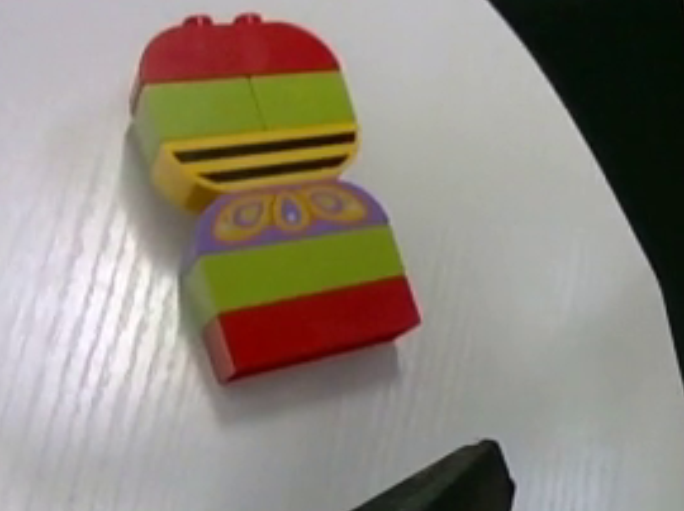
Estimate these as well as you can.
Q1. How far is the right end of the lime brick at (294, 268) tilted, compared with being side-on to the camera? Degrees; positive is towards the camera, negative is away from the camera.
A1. -15

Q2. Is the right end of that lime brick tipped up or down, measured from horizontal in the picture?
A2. Up.

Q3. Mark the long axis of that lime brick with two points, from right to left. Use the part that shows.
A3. (397, 246) and (183, 292)

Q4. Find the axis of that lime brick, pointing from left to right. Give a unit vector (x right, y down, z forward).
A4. (0.93, -0.23, 0.31)

